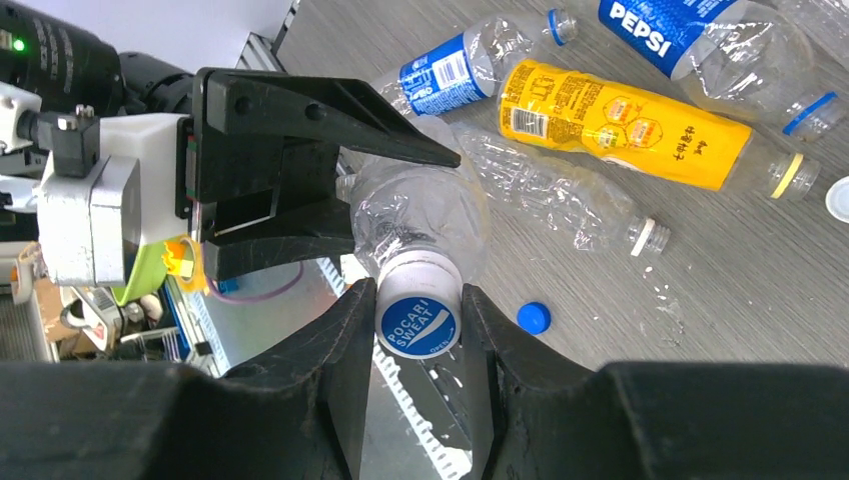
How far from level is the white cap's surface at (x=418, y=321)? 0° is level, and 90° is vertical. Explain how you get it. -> Normal (right, down, forward): (0.04, 0.34, -0.94)
Up: (-0.63, 0.03, -0.78)
Result: 44°.
